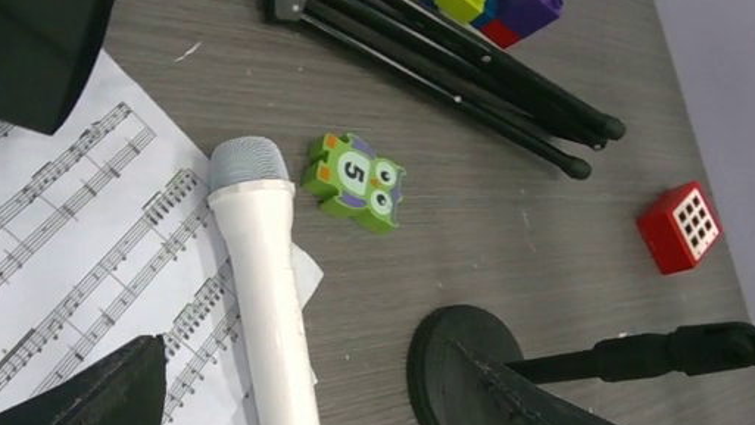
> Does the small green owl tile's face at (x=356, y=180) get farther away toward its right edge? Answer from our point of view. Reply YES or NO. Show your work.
Normal (right, down, forward): (0.63, -0.30, -0.72)
Result: YES
